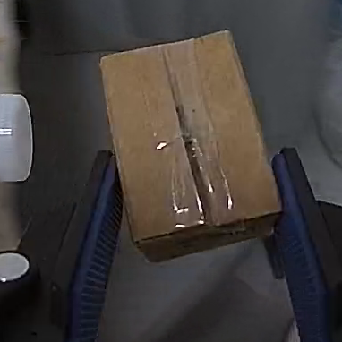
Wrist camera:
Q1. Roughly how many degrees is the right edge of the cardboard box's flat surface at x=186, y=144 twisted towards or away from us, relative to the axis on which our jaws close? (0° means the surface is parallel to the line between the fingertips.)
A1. 3 degrees towards.

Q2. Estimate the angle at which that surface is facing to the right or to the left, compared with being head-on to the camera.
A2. 3 degrees left.

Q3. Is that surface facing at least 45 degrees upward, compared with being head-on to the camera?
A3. No.

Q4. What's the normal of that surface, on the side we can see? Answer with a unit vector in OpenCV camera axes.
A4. (-0.08, -0.31, -0.95)

